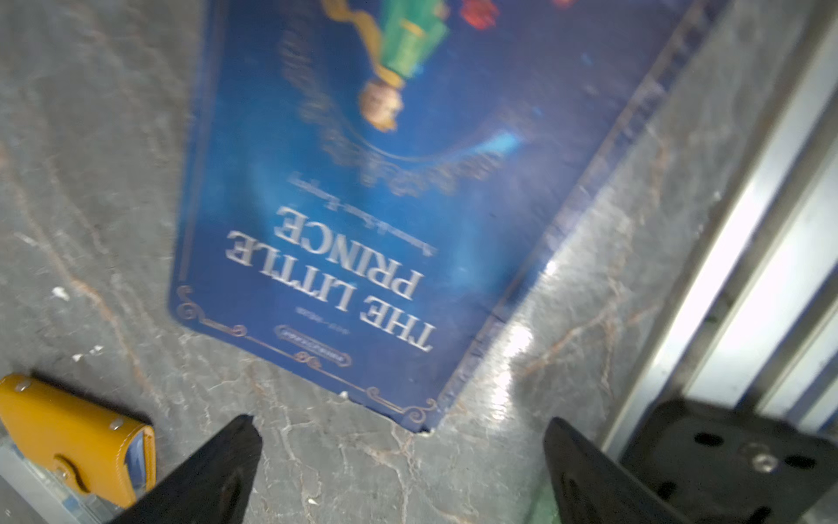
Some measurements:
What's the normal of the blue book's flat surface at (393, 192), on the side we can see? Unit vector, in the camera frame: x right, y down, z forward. [-0.06, 0.34, -0.94]
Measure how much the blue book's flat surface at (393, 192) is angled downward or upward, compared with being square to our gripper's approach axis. 7° upward
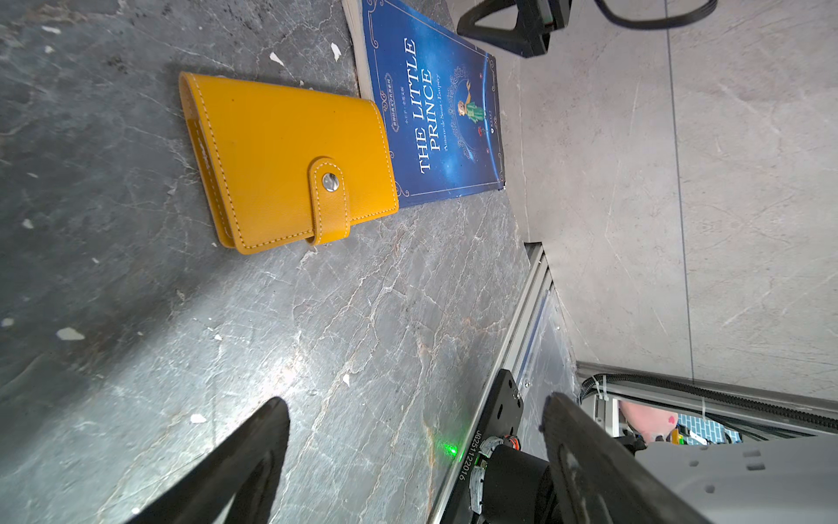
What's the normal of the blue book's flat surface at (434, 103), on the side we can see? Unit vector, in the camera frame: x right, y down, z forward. [0.76, 0.02, -0.65]
